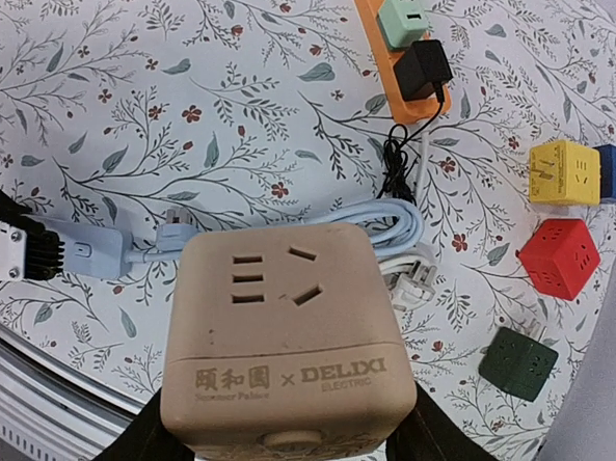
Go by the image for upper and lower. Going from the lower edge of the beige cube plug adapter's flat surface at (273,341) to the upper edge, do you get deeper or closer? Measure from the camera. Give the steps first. Normal (right, down, forward): x=0.00, y=-0.73, z=-0.68
Result: Deeper
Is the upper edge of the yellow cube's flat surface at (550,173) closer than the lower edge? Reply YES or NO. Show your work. Normal (right, down, forward): x=-0.99, y=-0.08, z=-0.11
Result: NO
